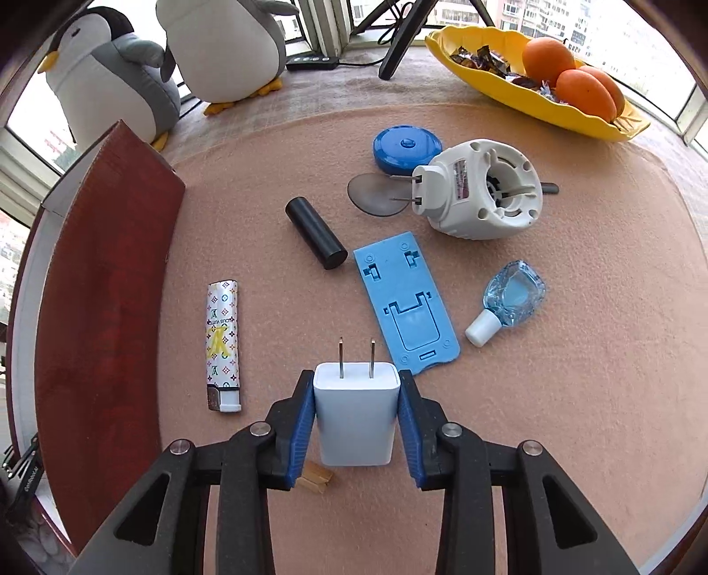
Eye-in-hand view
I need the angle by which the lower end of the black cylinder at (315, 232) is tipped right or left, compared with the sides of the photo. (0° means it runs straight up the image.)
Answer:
right by 35 deg
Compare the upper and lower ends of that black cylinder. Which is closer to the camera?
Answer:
the lower end
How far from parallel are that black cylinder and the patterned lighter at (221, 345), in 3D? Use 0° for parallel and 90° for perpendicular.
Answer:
29 deg
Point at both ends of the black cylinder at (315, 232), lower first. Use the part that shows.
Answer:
(338, 265) and (292, 199)
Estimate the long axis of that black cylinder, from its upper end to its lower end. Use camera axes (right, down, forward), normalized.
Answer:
[0.54, 0.78, -0.33]
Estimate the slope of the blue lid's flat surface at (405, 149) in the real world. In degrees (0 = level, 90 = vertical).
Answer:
1 deg
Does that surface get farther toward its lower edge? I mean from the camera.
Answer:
no
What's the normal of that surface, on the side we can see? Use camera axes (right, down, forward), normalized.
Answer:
[-0.14, -0.30, -0.94]
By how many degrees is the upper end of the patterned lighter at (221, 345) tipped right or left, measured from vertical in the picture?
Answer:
right by 1 deg
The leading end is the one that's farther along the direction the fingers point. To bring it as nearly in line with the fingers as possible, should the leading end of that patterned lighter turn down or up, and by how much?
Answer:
turn it down by 60 deg
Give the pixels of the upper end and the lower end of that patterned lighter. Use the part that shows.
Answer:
(225, 279) and (223, 412)
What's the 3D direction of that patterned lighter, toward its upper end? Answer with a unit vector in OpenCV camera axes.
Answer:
[-0.06, -0.94, 0.32]
